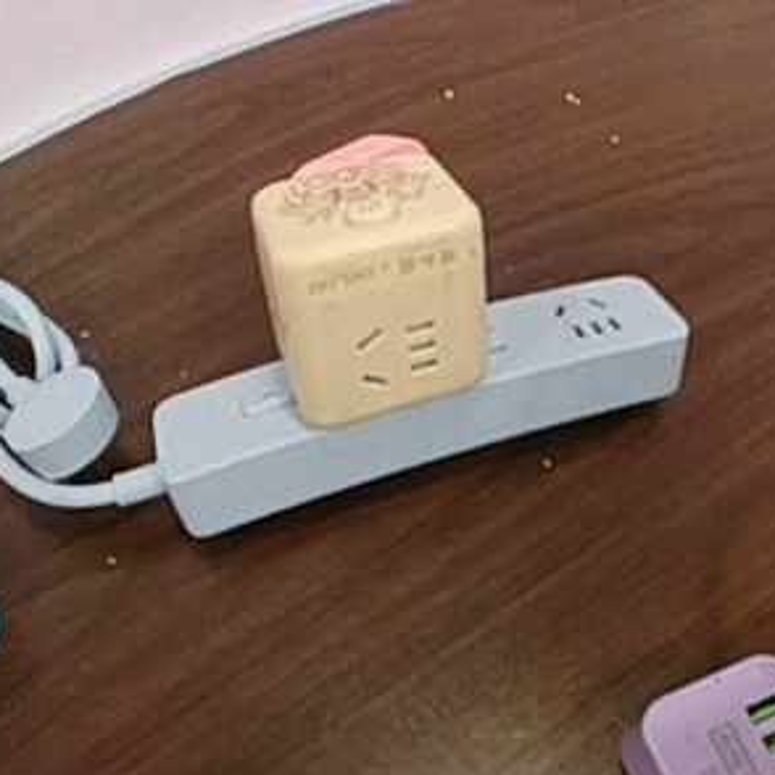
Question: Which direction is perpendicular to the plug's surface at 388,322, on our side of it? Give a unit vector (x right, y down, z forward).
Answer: (0.27, 0.54, -0.80)

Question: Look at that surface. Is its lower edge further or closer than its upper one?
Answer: Further

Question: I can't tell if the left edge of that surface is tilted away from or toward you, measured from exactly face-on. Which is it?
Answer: Toward

